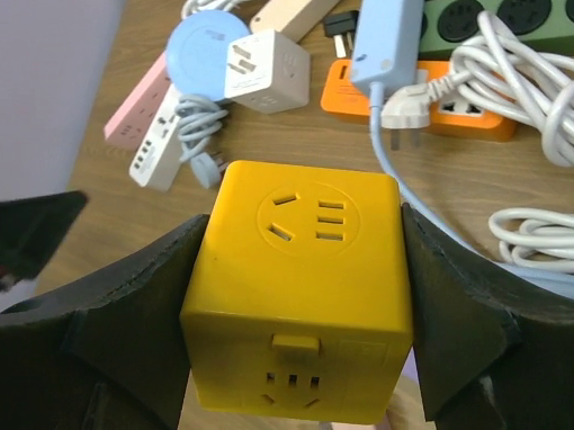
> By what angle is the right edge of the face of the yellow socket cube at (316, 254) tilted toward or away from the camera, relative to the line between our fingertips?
Away by 5°
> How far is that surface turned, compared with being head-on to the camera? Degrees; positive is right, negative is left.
4
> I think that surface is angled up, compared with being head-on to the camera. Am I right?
Yes
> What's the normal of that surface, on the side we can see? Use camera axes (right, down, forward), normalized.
(0.01, -0.65, -0.76)
